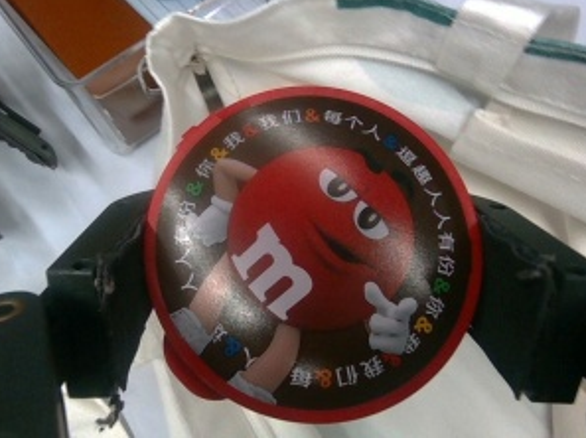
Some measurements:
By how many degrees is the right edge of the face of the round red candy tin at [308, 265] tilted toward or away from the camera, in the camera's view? Away by 5°.
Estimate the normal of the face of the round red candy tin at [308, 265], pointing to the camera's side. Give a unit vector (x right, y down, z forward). [0.05, -0.11, -0.99]
